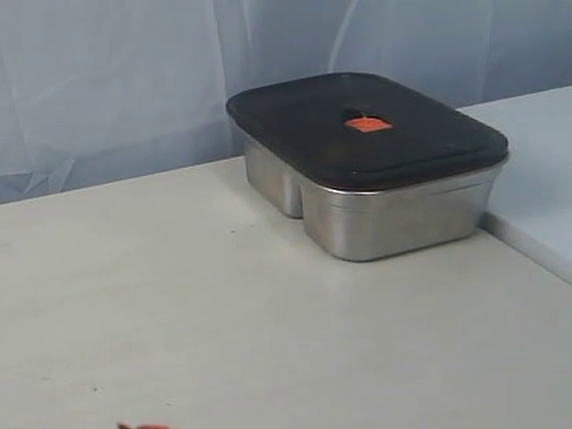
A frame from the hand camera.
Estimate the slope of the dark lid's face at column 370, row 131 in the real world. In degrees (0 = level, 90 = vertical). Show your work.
Normal (right, down, forward): x=-0.03, y=-0.89, z=-0.46
Up: x=-0.01, y=-0.89, z=-0.46
Result: 1°
